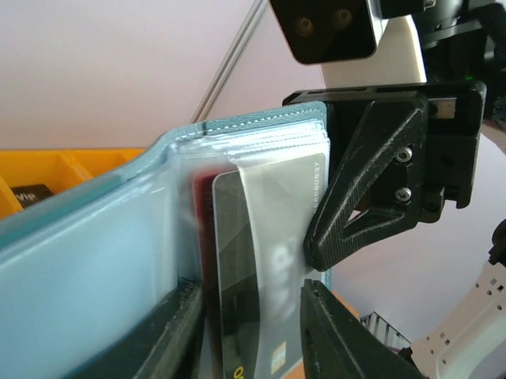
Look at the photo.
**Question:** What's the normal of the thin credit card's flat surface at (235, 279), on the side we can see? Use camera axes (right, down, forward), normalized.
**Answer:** (0.66, 0.16, -0.73)

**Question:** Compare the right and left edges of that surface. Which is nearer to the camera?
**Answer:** Left

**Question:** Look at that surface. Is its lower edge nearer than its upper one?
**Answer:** Nope

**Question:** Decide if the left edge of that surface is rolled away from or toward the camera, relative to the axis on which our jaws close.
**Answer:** Toward

